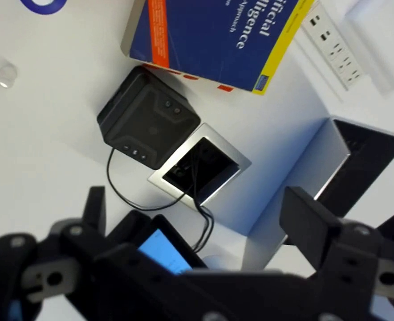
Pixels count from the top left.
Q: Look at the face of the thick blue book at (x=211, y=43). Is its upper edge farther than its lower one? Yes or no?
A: no
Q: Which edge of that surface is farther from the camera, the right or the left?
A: the right edge
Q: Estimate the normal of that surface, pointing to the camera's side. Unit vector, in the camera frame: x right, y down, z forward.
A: [0.36, 0.52, -0.78]
